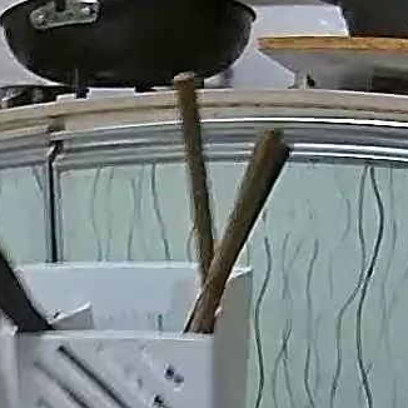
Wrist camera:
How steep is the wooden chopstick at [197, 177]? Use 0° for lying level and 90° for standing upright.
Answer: 68°
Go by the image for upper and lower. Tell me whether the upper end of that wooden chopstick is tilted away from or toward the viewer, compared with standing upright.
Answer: toward the viewer
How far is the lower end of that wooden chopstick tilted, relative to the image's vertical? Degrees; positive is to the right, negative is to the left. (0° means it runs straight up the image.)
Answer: 6
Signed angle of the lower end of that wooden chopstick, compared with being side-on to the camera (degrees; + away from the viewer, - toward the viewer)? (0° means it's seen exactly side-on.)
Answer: 20
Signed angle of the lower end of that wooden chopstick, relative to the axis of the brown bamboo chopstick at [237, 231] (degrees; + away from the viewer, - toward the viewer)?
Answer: -5
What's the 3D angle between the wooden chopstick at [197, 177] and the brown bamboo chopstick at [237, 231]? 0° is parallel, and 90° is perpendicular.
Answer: 23°
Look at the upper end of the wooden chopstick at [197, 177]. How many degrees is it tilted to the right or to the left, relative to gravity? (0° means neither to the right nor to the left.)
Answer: to the left by 6°
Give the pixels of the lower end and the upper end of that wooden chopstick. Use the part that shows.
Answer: [208, 284] and [185, 73]
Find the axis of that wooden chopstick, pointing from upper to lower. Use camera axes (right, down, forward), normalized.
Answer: (0.08, 0.93, 0.37)
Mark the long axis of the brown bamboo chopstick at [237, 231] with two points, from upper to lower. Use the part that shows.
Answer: [280, 131] and [194, 333]
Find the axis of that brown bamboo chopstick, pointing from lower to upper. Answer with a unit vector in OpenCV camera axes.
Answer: (0.30, -0.84, -0.45)
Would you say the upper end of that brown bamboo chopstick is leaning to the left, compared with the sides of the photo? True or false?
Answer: false
